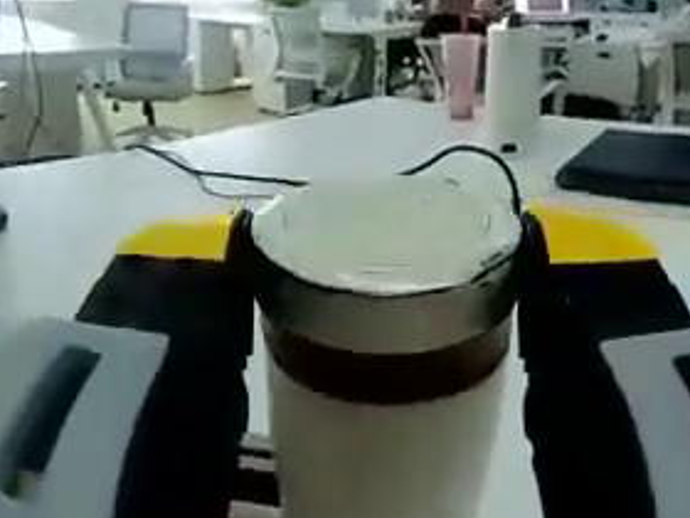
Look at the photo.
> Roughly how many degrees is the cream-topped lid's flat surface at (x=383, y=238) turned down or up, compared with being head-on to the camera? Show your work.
Normal (right, down, forward): (-0.01, -0.75, -0.67)
Result: 51° up.
